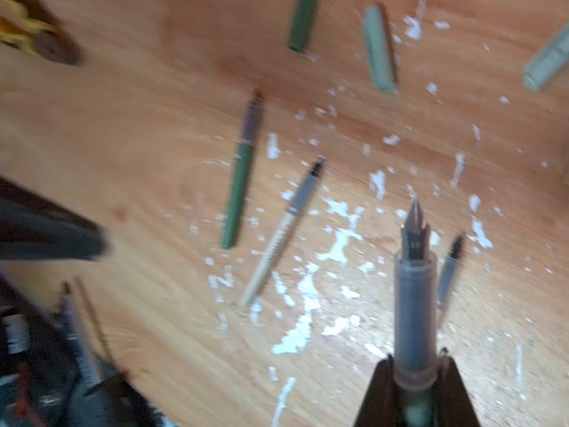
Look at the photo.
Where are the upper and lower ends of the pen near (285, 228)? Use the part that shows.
(323, 157) and (242, 308)
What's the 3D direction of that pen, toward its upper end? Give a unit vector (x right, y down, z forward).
[0.43, -0.83, -0.35]
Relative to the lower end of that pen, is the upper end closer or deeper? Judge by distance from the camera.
Closer
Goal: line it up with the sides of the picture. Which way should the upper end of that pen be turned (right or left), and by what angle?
Turn it 28° left
